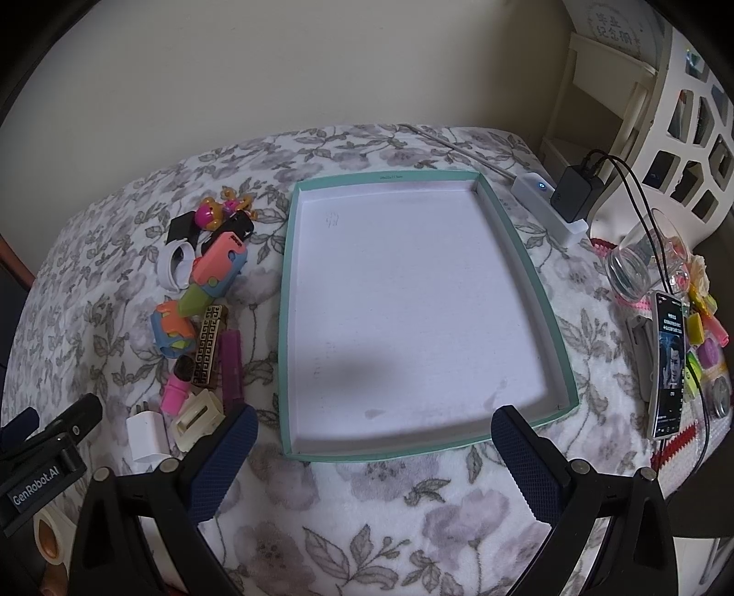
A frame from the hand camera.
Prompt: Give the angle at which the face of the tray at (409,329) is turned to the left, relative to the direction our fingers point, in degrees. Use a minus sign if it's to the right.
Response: 3

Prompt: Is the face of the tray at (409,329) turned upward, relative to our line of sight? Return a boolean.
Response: True

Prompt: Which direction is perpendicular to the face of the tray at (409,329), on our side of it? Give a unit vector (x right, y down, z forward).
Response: (-0.05, -0.52, -0.85)

